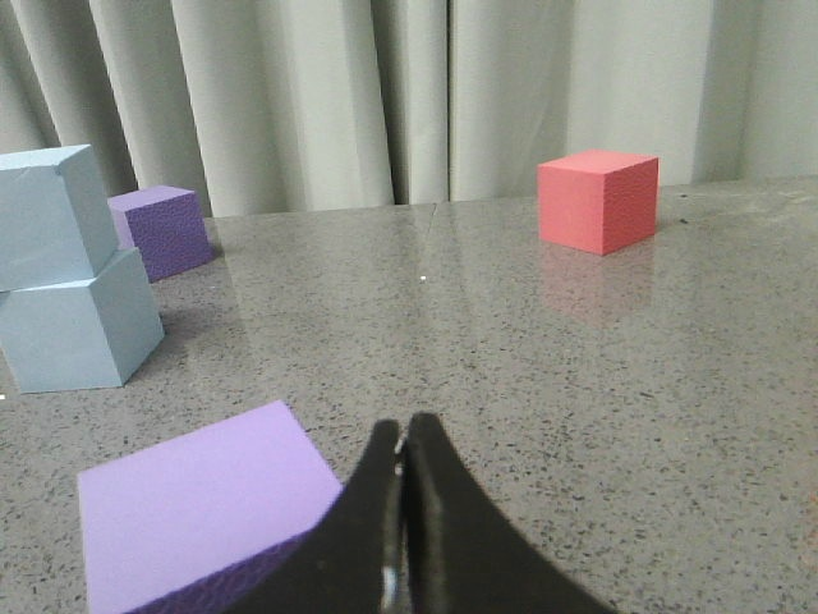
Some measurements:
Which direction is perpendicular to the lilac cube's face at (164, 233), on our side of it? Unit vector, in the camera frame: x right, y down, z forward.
[0.73, 0.20, -0.66]

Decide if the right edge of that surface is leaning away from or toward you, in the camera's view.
Away

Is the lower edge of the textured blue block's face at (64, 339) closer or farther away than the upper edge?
Farther away

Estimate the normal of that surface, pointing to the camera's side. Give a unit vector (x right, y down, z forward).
[-0.03, 0.41, -0.91]

